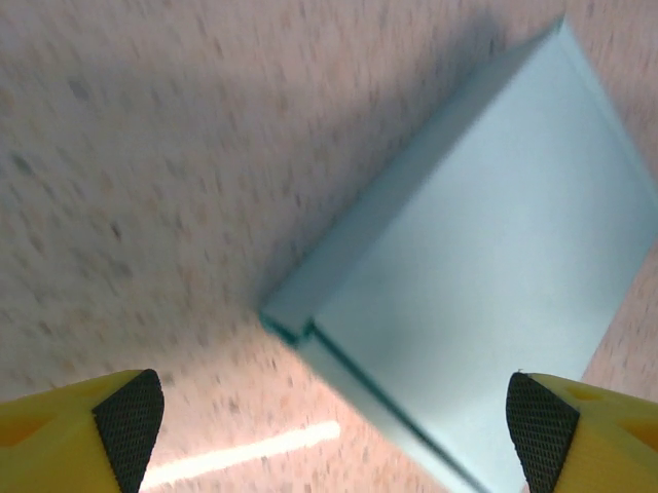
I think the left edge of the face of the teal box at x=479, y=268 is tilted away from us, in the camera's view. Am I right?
no
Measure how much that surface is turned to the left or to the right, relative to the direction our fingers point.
29° to the right
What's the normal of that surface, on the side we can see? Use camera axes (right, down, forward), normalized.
(0.42, -0.01, -0.91)
